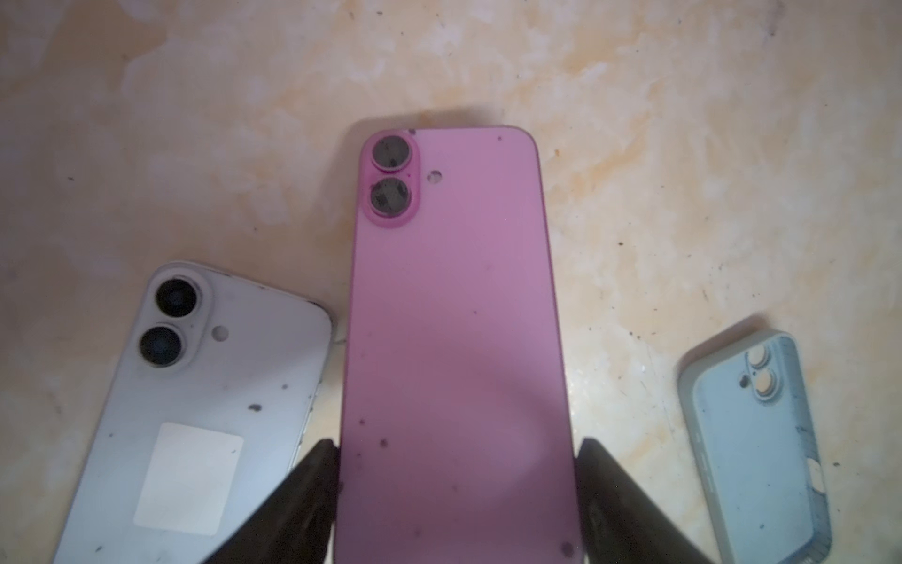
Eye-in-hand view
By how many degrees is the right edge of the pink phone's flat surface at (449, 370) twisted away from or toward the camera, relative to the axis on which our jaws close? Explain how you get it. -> Normal (right, down, forward): [-0.02, -0.30, -0.95]
Line between the fingertips: [1.00, 0.00, -0.01]
Result: 1 degree toward
